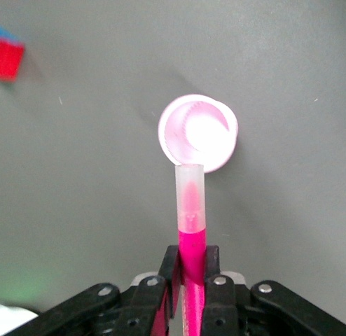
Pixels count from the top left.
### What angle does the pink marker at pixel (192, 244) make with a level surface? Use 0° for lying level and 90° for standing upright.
7°.

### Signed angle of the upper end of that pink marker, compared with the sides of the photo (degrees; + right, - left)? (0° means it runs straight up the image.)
-1

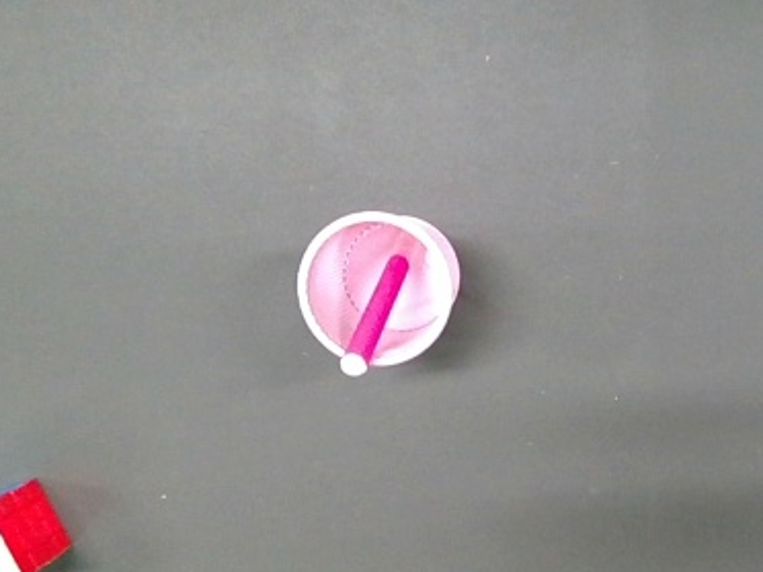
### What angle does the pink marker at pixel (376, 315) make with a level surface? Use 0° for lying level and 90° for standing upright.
54°.

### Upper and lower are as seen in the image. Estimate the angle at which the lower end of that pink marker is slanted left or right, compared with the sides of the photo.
24° left.

